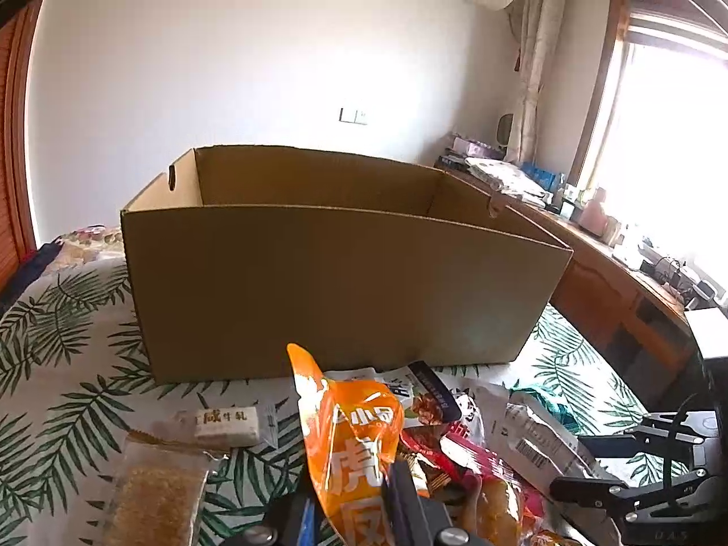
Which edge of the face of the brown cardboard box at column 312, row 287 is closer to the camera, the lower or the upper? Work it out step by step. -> Normal (right, down, forward): x=0.27, y=0.52, z=-0.81
Result: The upper edge
